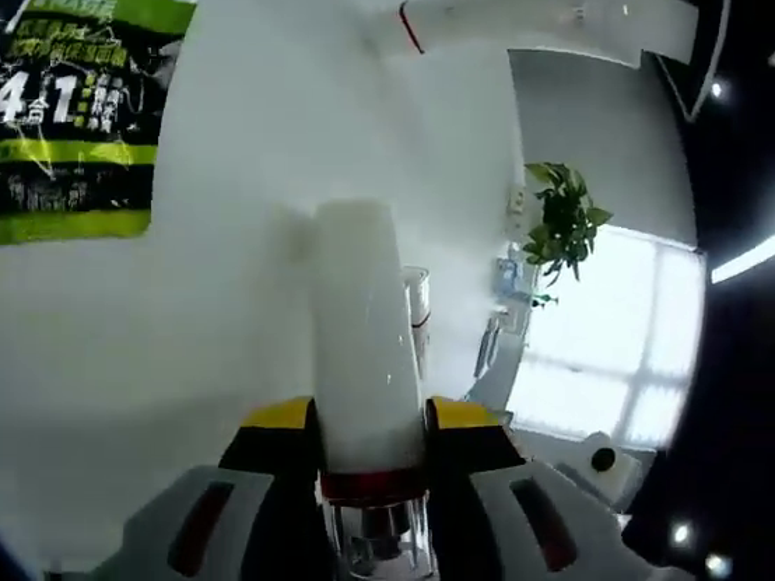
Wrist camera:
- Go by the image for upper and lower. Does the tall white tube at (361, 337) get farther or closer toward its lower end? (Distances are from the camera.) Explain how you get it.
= Ends: lower (378, 472); upper (347, 200)
Axis, upper to lower (right, down, forward): x=0.15, y=0.88, z=-0.46
Result: Closer.
